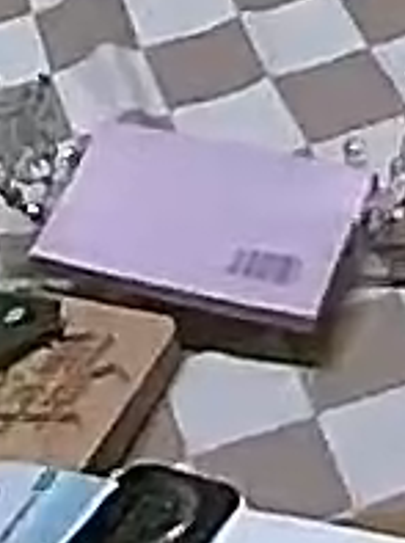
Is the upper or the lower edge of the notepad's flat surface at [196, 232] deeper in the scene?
Upper.
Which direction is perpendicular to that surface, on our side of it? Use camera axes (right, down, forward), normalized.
[-0.09, -0.63, -0.77]
